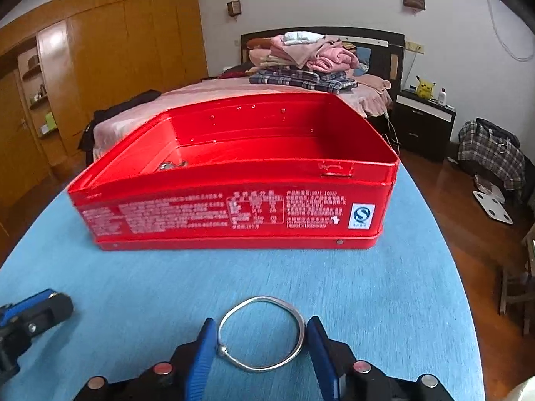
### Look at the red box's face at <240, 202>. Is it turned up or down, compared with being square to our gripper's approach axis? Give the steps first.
Normal (right, down, forward): (-0.06, 0.57, -0.82)
Fingers: (-0.03, 0.00, 1.00)
Result: down

